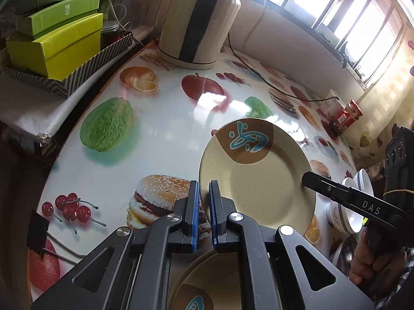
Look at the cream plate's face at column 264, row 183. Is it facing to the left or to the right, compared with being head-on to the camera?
Right
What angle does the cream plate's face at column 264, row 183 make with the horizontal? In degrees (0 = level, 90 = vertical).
8 degrees
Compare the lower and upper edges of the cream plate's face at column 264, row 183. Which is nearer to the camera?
Lower
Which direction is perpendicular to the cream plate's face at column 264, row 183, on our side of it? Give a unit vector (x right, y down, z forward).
x=0.27, y=-0.36, z=-0.89
